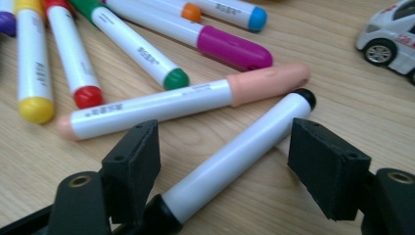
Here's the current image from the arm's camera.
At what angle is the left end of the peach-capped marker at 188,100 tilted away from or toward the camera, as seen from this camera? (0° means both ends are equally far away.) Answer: 2° toward the camera
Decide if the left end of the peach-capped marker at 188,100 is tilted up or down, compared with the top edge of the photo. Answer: Down
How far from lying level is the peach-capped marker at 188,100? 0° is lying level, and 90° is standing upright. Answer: 1°
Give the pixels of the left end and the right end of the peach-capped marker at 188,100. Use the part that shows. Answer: 58,131 and 310,72
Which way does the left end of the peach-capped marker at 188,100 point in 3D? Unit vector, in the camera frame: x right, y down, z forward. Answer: x=-0.97, y=0.24, z=-0.09
